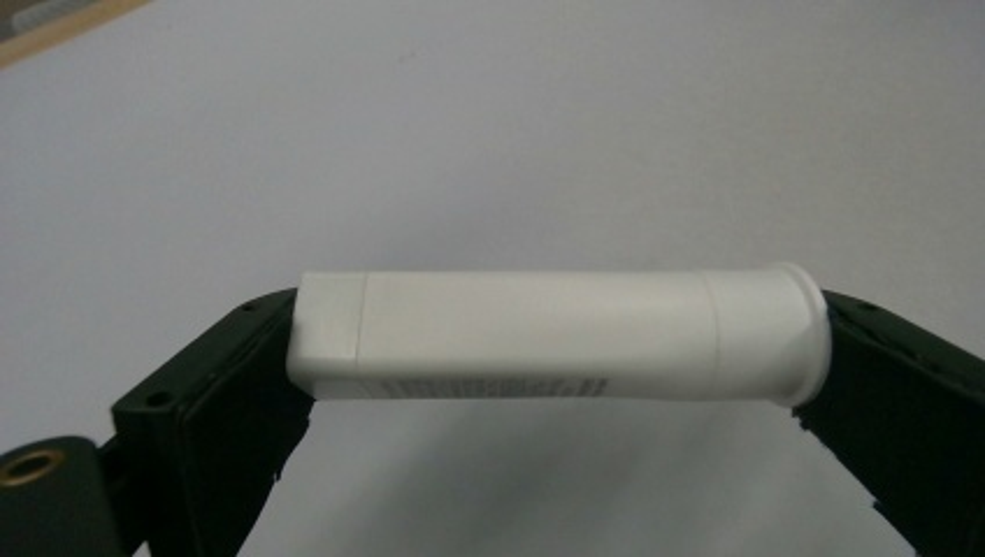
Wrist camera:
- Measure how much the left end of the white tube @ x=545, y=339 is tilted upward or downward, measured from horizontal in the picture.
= Down by 1 degree
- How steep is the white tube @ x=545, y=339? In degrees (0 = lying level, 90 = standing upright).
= 6 degrees
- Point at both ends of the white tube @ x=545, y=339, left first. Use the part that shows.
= x=289, y=341 and x=828, y=334
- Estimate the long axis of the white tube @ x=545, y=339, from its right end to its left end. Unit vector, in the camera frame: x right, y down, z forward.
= [-1.00, 0.01, -0.01]
